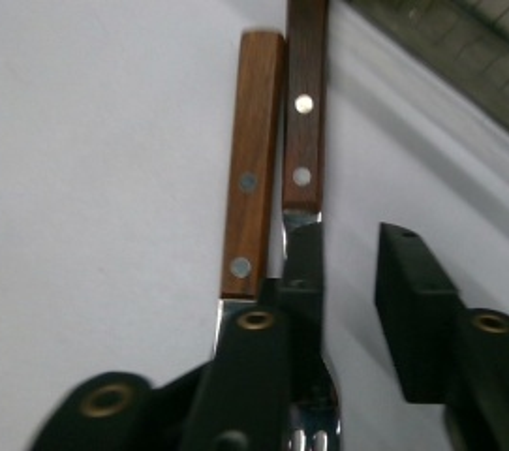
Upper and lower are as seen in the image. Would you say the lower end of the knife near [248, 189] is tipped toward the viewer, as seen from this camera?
Yes
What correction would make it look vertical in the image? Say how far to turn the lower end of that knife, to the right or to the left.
Turn it right by 5°
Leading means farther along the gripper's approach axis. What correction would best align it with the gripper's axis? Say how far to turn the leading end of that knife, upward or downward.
Turn it down by 57°
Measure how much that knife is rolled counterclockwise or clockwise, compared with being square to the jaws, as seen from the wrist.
CW by 3°
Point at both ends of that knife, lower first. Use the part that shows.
[234, 341] and [264, 30]
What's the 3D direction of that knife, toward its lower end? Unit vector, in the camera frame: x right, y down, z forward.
(-0.09, 0.97, -0.25)
